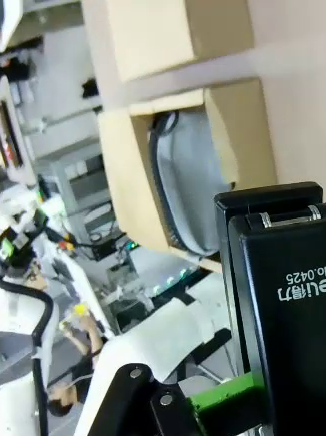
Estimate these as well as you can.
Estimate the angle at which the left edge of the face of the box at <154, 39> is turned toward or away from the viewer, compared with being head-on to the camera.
away by 57°

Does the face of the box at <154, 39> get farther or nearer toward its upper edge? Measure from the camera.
nearer

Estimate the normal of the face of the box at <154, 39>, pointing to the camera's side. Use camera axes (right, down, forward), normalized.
x=-0.81, y=0.39, z=-0.44

